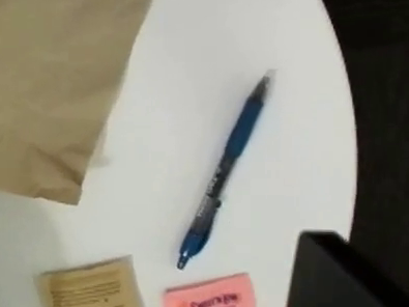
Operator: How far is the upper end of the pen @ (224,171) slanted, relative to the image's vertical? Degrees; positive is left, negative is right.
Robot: -23
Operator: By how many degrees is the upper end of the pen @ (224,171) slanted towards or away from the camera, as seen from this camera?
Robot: 13 degrees towards.
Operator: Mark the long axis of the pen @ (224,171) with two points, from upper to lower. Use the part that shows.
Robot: (268,69) and (182,270)
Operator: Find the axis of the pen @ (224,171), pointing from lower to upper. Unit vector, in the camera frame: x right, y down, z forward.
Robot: [0.36, -0.91, -0.21]
